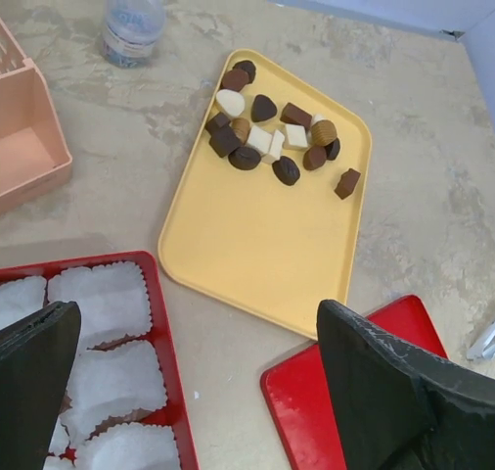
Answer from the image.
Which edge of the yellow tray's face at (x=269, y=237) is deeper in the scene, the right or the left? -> The right edge.
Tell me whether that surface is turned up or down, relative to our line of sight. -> Up.
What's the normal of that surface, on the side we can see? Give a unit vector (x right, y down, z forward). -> (0.47, -0.27, -0.84)
